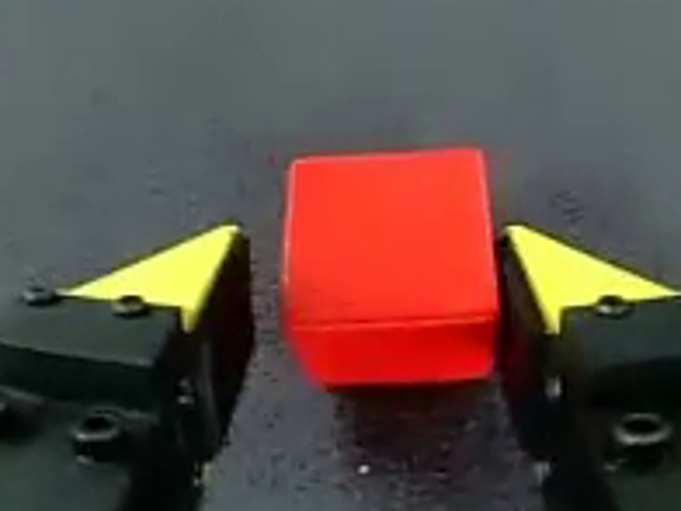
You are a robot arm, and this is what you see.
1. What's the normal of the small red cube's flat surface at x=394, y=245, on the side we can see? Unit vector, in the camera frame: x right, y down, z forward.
x=-0.11, y=-0.43, z=-0.90
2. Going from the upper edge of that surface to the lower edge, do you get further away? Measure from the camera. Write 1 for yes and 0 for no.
0
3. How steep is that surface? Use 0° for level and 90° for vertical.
0°
